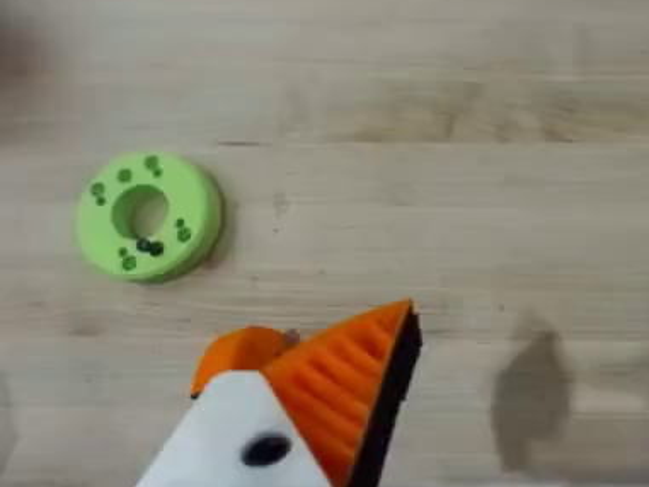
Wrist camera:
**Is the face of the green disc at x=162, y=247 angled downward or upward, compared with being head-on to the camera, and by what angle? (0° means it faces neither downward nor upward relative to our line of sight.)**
15° up

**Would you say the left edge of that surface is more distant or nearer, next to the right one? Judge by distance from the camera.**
More distant

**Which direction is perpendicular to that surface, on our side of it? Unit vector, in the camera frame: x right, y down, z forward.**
(-0.35, -0.23, -0.91)

